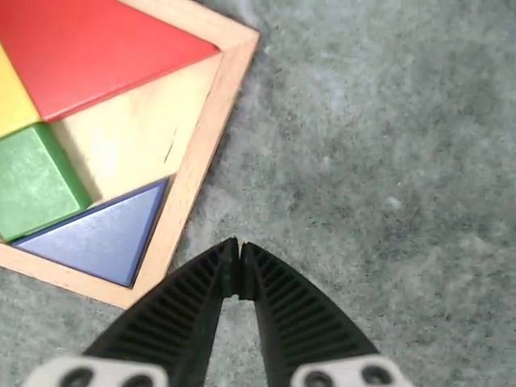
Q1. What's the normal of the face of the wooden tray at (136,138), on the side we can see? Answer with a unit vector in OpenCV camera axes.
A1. [0.03, 0.23, -0.97]

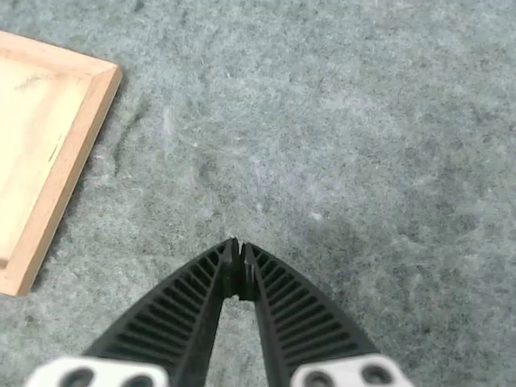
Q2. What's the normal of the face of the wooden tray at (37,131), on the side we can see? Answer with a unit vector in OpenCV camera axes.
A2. [0.03, -0.25, -0.97]

